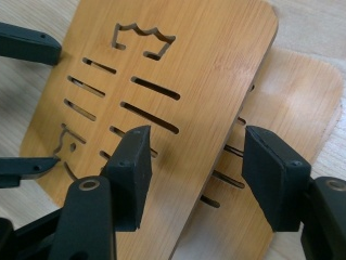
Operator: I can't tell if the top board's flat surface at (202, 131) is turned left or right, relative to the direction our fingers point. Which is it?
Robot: Left
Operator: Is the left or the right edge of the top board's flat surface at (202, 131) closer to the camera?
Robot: Right
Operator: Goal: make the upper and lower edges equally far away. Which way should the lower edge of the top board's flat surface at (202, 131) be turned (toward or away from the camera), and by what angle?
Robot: Turn it away from the camera by 6°
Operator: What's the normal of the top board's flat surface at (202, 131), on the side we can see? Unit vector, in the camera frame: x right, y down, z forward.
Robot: (-0.45, -0.11, -0.88)
